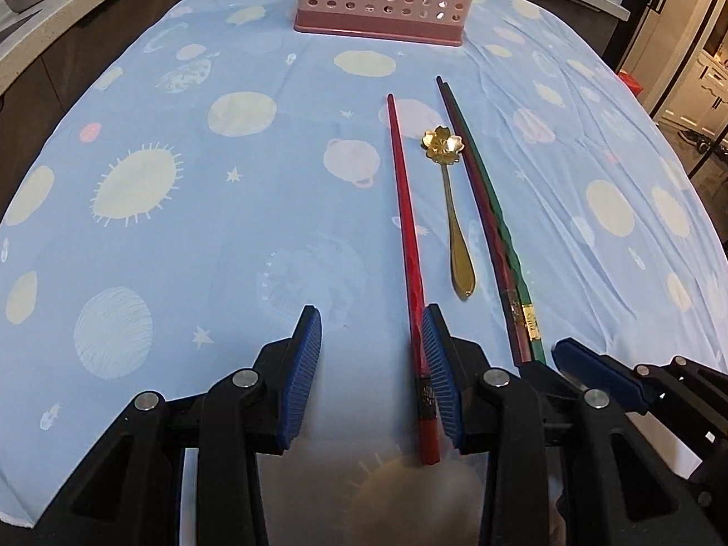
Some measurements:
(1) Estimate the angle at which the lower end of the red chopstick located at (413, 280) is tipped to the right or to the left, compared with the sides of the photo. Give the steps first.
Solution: Ends: lower (428, 465); upper (390, 94)
Result: 6° right
